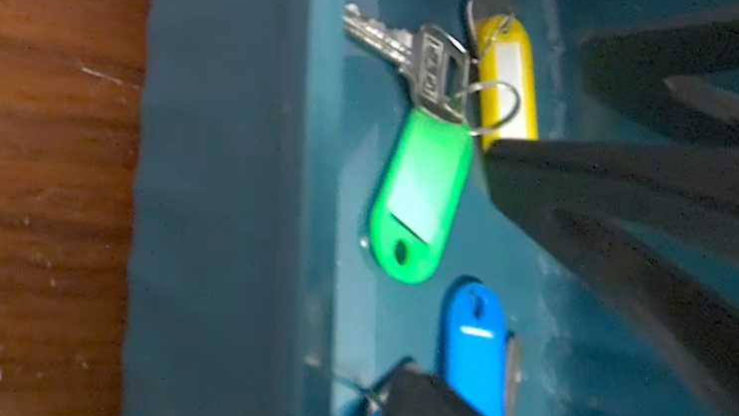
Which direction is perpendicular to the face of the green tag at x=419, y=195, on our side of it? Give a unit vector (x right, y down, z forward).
[0.71, 0.09, -0.70]
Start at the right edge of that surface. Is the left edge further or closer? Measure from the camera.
Closer.
